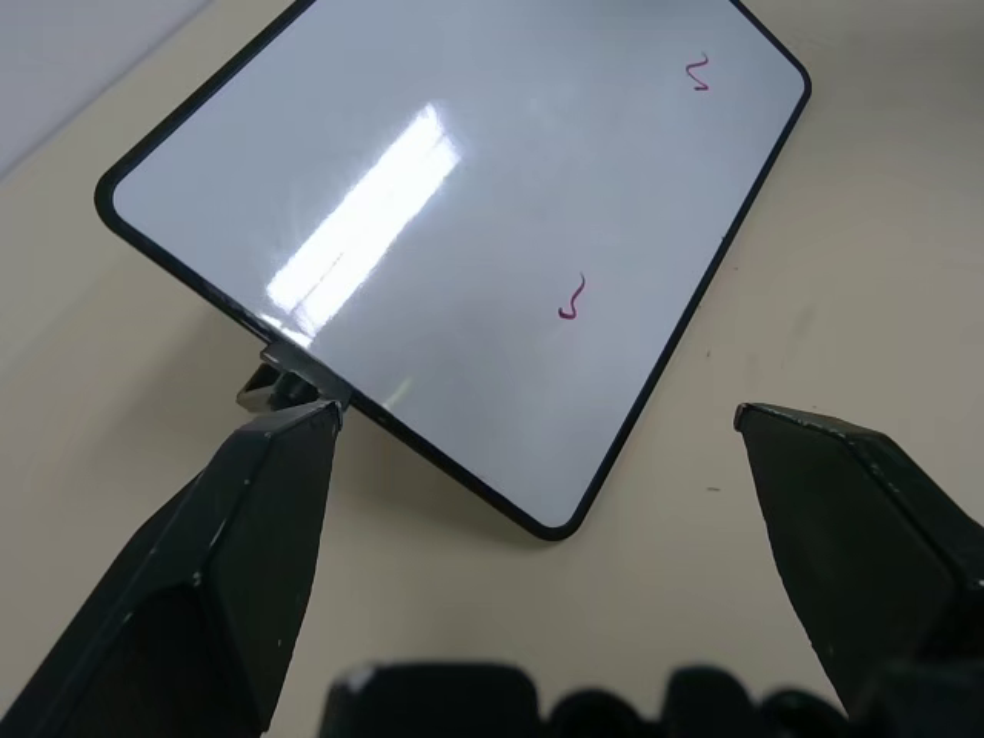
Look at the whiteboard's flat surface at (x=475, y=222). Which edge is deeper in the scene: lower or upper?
the upper edge
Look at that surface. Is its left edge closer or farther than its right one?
closer
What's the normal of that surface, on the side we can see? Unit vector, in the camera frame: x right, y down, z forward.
(0.37, -0.16, -0.92)
